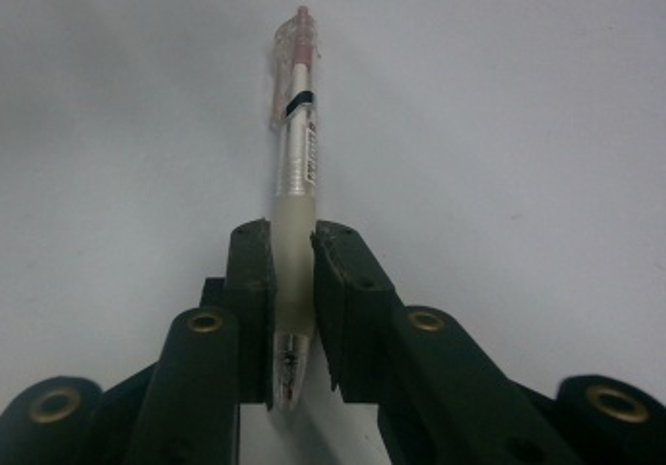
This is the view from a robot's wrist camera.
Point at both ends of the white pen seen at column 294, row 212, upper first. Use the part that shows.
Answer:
column 297, row 7 and column 292, row 410
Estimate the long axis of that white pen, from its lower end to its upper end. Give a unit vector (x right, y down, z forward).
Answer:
(-0.03, -0.88, 0.47)
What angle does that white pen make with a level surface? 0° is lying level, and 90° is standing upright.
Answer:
2°
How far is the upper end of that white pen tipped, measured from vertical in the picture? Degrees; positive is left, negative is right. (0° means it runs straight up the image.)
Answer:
-1
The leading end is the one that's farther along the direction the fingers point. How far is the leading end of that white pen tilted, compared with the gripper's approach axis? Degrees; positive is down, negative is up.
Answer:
-45
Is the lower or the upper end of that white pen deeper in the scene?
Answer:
Upper
